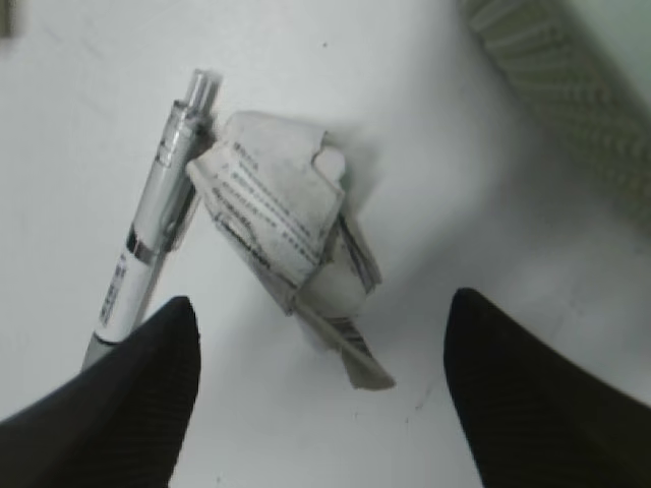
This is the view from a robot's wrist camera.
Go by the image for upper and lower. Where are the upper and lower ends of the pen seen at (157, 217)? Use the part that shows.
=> (209, 71) and (101, 372)
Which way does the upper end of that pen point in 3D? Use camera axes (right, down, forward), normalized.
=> (0.39, -0.88, -0.27)
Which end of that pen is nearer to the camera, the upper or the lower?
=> upper
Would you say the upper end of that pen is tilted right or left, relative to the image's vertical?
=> right
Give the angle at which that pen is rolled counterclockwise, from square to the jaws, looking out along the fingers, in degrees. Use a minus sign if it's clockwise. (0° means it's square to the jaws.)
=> -23
